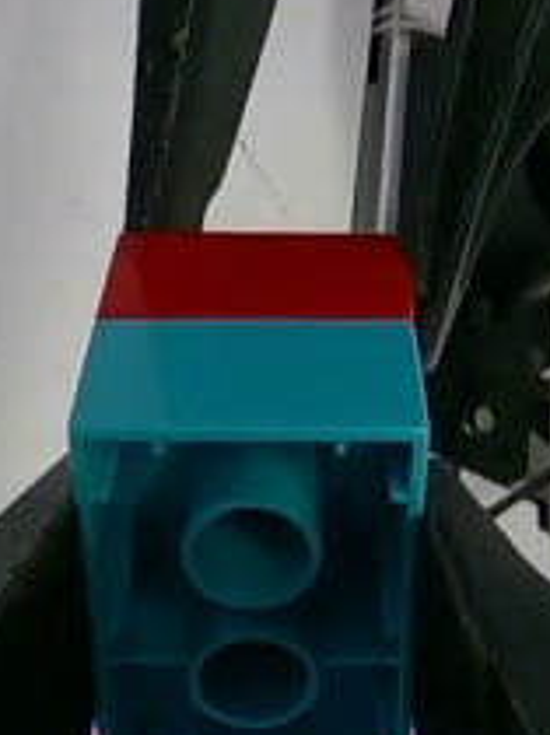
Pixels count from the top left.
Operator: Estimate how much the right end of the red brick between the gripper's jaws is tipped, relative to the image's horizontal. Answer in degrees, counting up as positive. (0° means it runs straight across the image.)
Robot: 0
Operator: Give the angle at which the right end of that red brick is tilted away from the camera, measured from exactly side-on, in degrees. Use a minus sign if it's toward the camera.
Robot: -1
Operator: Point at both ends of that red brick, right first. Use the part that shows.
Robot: (415, 277) and (99, 277)
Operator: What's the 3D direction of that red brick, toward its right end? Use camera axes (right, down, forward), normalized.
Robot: x=1.00, y=0.00, z=-0.01
